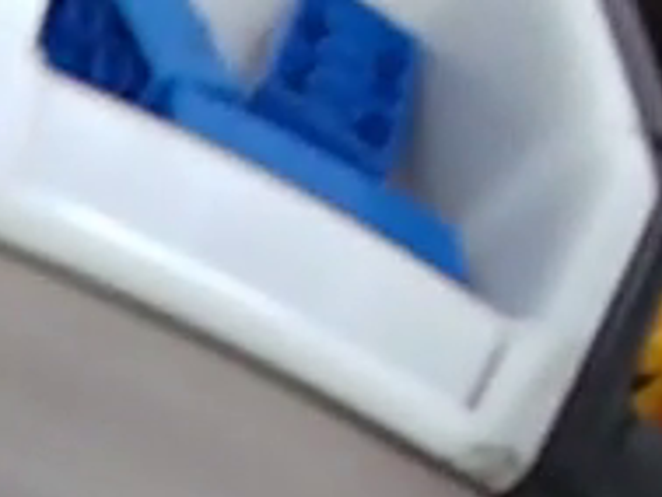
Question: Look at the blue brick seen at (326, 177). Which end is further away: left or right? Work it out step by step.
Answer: Ends: left (173, 98); right (473, 265)
Axis, right to left (right, down, forward): x=-0.84, y=-0.42, z=-0.33
Result: The right end

